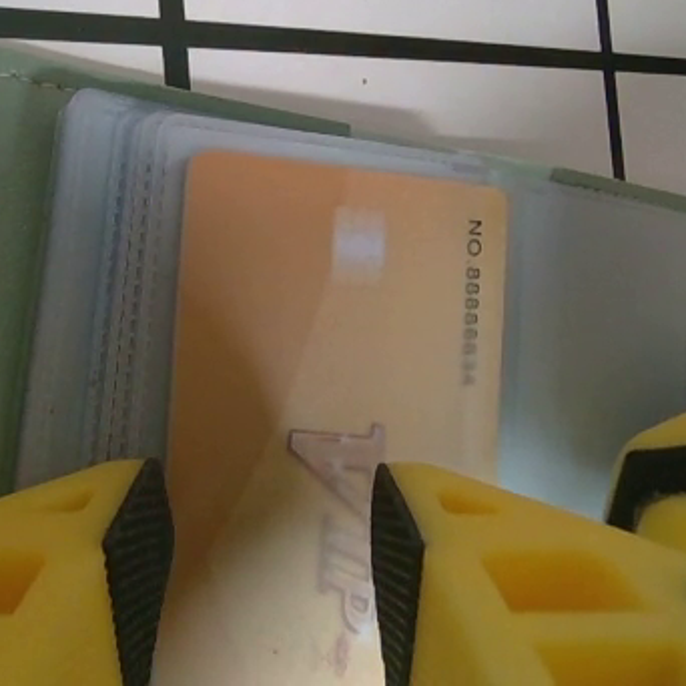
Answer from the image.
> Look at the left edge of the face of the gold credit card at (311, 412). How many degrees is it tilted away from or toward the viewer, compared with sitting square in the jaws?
toward the viewer by 30°
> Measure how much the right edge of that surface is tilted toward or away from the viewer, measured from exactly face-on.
away from the viewer by 34°
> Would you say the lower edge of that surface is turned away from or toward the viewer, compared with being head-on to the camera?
away from the viewer
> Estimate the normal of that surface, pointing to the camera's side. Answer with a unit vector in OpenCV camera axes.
(0.58, 0.11, -0.81)
